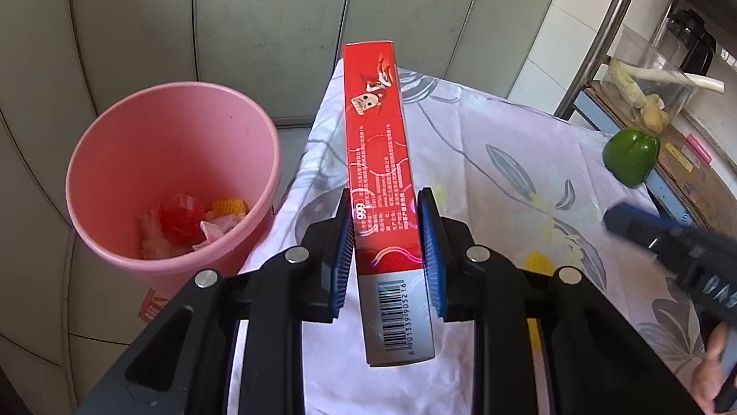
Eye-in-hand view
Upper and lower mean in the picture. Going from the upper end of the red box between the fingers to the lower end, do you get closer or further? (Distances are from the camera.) Closer.
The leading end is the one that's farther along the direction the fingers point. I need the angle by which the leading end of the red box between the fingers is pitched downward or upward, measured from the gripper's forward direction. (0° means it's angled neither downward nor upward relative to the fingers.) Upward by 47°.
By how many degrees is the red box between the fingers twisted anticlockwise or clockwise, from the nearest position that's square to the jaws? Anticlockwise by 9°.
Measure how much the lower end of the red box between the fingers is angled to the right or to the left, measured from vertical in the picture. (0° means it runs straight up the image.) To the right by 7°.
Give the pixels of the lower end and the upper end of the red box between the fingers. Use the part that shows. (x=402, y=364) and (x=364, y=42)
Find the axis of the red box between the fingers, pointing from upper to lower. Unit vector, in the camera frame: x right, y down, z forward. (0.10, 0.97, -0.20)
